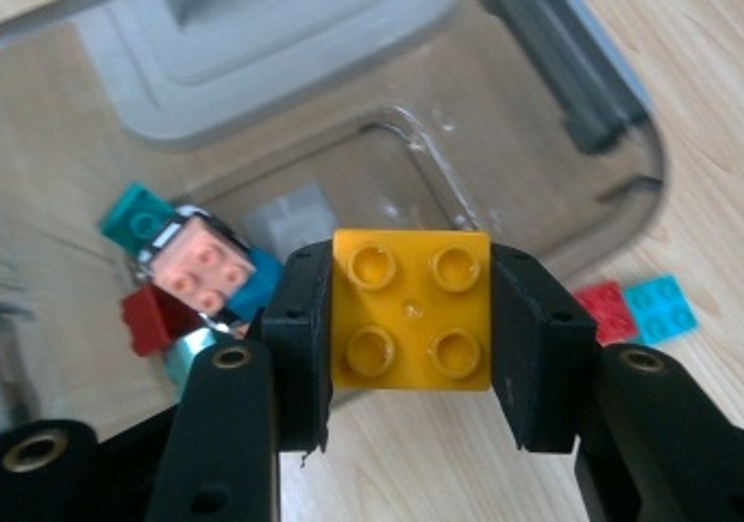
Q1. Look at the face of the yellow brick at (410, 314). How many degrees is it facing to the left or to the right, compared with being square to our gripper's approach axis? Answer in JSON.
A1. {"direction": "left", "degrees": 2}

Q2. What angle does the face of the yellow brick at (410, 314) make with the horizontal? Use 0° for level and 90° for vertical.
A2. 10 deg

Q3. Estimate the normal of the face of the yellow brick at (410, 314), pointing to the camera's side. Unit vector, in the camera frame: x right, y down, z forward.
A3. x=-0.01, y=-0.07, z=-1.00

